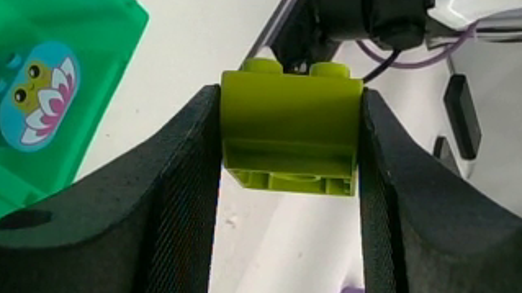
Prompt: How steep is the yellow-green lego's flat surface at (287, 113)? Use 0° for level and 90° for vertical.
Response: 67 degrees

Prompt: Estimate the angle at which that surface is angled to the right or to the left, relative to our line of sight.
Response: 6 degrees left

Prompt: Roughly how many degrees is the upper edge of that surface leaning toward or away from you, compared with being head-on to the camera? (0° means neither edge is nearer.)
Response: 8 degrees toward

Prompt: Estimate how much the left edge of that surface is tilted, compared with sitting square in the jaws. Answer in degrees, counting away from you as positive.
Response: 3

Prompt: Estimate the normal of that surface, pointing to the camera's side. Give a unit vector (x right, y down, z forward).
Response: (-0.15, 0.19, -0.97)

